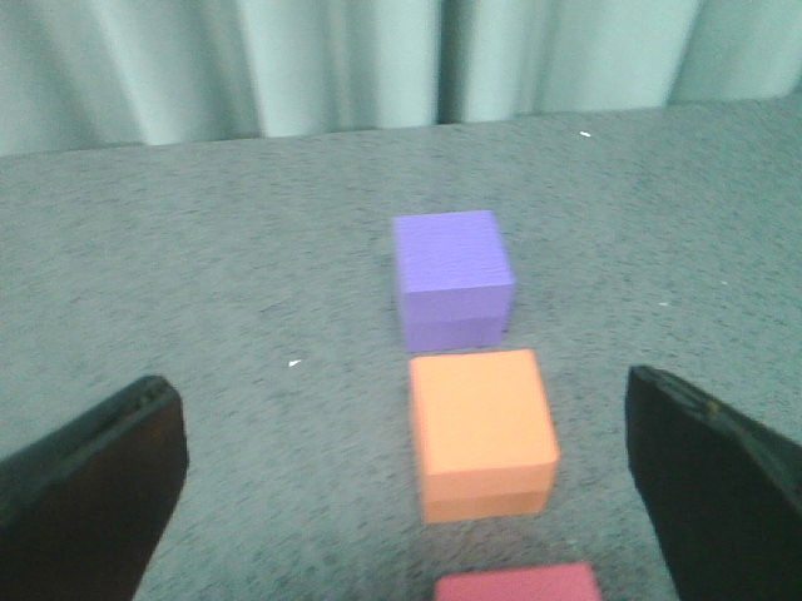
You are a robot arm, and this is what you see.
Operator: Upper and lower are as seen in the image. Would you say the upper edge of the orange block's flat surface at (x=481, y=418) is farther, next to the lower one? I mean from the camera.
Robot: yes
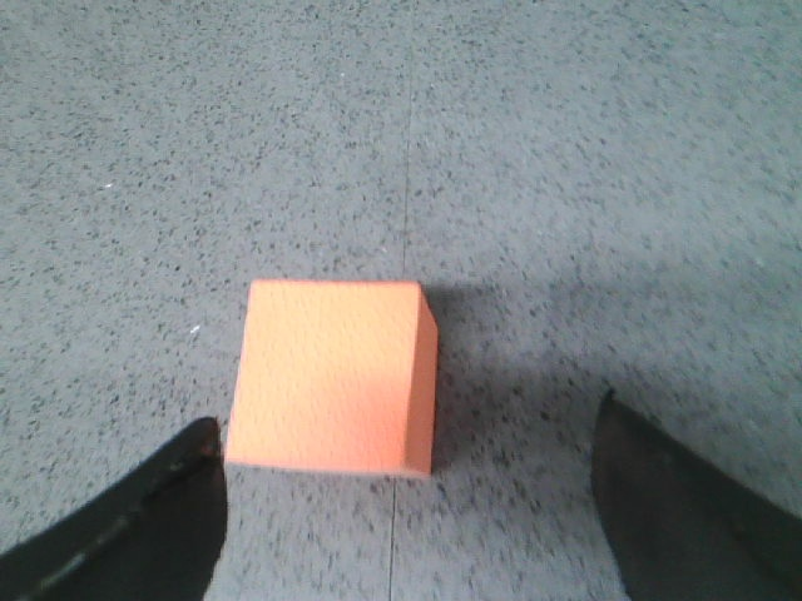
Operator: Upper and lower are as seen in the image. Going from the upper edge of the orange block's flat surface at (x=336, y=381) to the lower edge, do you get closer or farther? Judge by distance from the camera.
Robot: closer
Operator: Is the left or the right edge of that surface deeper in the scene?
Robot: the left edge
